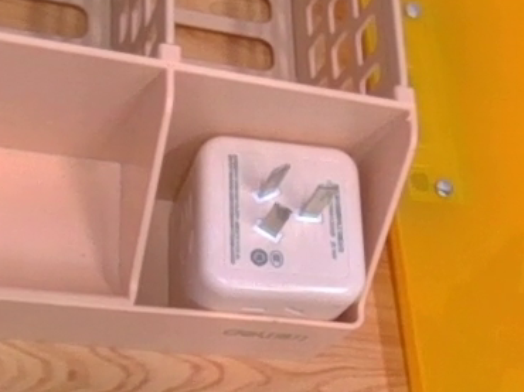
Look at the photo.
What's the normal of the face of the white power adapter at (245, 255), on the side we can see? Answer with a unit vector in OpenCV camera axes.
[0.27, -0.38, -0.89]
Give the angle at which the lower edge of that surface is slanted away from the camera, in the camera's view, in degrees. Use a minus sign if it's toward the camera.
-20
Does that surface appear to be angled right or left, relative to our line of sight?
right
